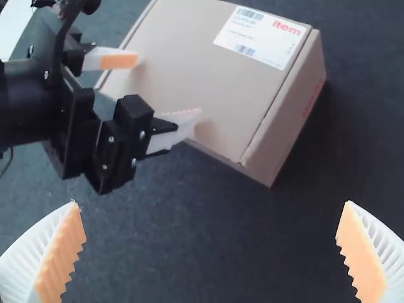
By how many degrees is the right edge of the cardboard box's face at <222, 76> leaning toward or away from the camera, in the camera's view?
21° toward
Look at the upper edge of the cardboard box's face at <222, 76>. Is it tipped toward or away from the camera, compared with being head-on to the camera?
away
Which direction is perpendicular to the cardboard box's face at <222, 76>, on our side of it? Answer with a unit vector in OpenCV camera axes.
[-0.37, -0.25, -0.89]
